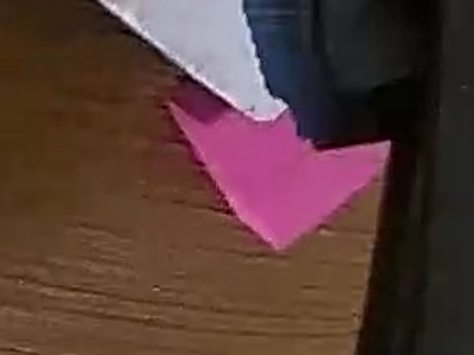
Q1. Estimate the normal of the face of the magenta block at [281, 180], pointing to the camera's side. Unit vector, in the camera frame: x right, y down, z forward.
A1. (0.46, 0.42, -0.79)

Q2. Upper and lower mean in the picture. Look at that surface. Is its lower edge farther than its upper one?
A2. yes

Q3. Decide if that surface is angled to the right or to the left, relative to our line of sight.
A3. right

